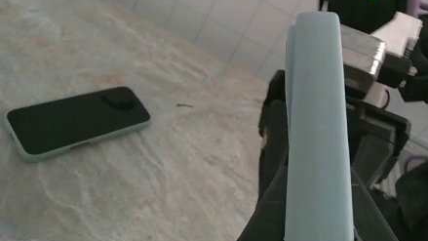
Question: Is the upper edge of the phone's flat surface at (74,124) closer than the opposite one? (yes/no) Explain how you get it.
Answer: Normal (right, down, forward): x=0.34, y=-0.65, z=-0.68
Result: No.

